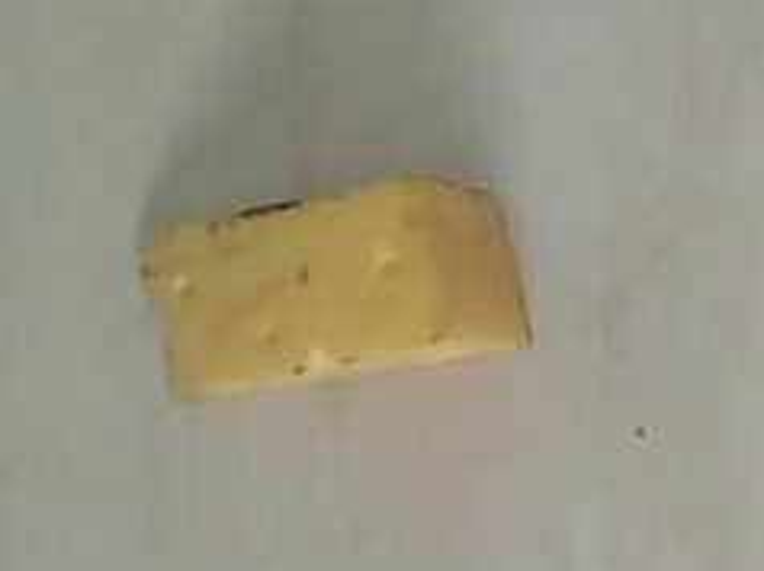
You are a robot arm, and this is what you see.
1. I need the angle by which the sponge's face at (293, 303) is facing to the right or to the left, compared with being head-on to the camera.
To the left by 45°
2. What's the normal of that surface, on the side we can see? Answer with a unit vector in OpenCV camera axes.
x=-0.68, y=0.02, z=-0.73
